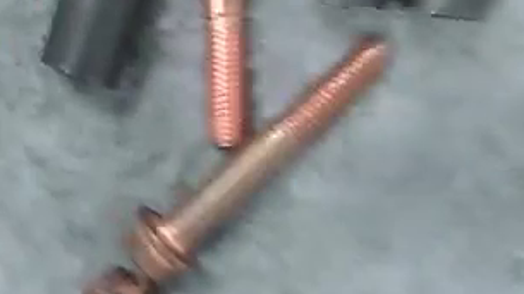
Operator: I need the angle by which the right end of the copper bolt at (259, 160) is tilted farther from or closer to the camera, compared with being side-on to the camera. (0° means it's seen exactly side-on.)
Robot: 3° closer
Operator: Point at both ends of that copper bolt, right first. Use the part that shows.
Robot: (385, 44) and (139, 270)
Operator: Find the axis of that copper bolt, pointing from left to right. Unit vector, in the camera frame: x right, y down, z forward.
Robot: (0.74, -0.68, -0.03)
